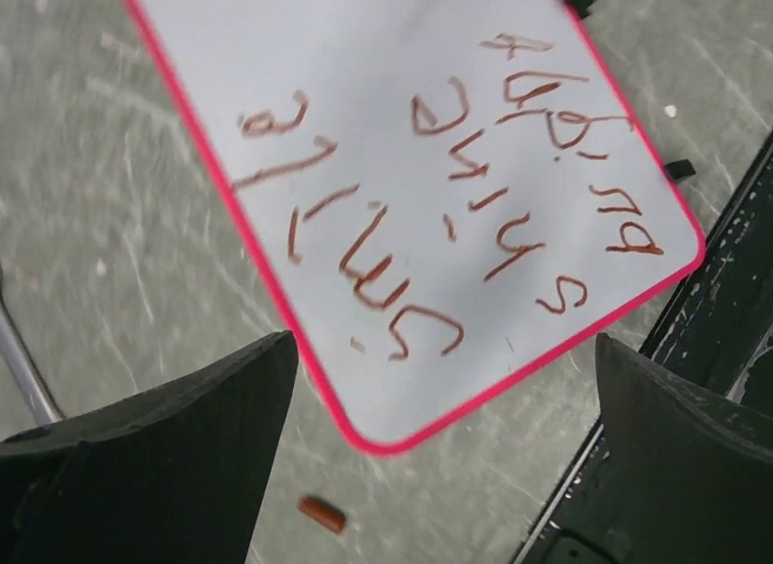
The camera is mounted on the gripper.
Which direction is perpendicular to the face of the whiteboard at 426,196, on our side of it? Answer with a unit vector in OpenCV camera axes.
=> [0.22, -0.28, -0.94]
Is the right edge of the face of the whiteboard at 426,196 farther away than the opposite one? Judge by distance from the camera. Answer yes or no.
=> Yes.
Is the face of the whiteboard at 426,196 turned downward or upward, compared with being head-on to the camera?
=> Up.
